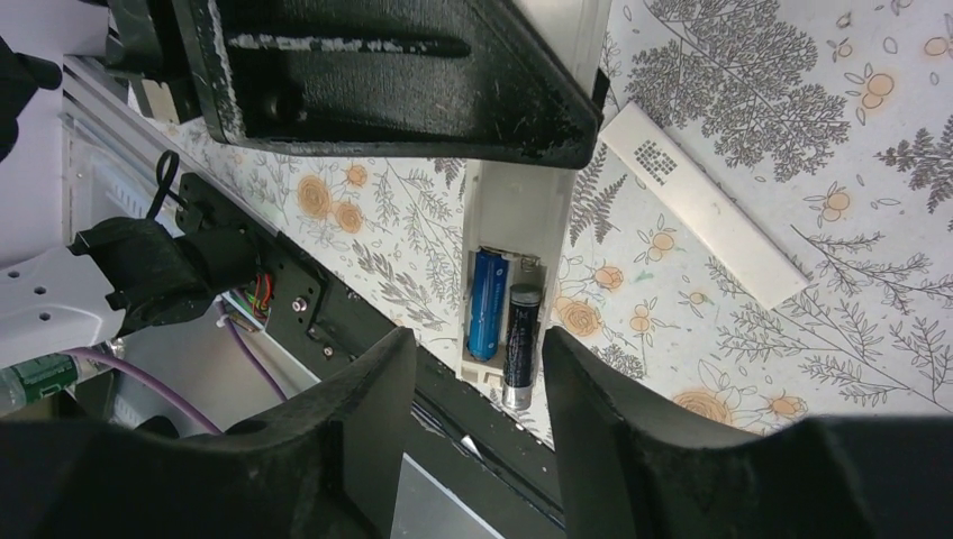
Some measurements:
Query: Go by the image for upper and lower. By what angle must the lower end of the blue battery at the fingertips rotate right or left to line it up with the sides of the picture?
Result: Turn it right by 7°
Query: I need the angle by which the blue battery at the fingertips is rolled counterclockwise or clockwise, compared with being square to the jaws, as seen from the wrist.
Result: Clockwise by 6°
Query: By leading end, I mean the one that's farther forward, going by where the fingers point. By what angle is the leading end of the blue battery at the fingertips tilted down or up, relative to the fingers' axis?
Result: Up by 73°
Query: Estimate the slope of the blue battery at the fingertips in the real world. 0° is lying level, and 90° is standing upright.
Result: 10°
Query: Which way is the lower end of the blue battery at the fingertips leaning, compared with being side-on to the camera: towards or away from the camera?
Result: Away
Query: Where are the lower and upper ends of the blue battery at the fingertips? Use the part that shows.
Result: (481,359) and (493,252)
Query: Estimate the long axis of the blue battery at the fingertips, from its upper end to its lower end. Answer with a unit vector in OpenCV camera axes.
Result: (-0.08, 0.84, 0.54)
